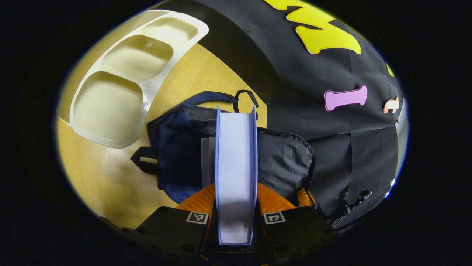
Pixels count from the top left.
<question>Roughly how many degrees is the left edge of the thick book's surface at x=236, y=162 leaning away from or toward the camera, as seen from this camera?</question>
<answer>toward by 2 deg</answer>
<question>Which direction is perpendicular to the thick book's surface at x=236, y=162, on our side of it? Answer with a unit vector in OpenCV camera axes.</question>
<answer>[0.02, -0.18, -0.98]</answer>
